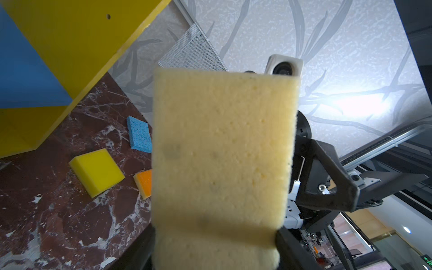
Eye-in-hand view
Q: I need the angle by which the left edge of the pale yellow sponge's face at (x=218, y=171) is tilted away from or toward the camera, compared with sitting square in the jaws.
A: away from the camera by 4°
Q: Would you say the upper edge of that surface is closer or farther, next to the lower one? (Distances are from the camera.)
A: closer
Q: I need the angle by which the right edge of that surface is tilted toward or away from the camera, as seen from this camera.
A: toward the camera by 2°
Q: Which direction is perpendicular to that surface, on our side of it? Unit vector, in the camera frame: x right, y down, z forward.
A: x=-0.04, y=0.07, z=-1.00
